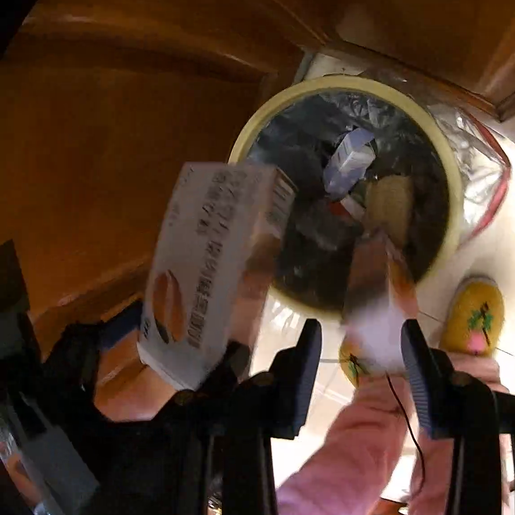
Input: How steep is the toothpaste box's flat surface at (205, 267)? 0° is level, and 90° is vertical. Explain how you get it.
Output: Normal (right, down, forward): [-0.50, -0.21, -0.84]
Up: [-0.55, 0.36, -0.75]
Result: 33°
